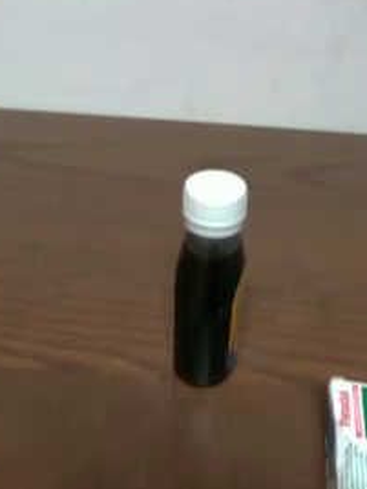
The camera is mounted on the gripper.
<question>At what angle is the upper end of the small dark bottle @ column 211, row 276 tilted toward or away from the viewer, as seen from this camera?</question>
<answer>32 deg toward the viewer.</answer>
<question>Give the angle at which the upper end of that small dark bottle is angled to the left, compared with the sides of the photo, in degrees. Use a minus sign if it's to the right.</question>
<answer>-6</answer>
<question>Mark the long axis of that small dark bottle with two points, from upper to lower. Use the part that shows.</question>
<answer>column 222, row 170 and column 199, row 386</answer>
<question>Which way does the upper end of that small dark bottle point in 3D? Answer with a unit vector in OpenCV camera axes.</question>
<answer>[0.07, -0.88, -0.48]</answer>
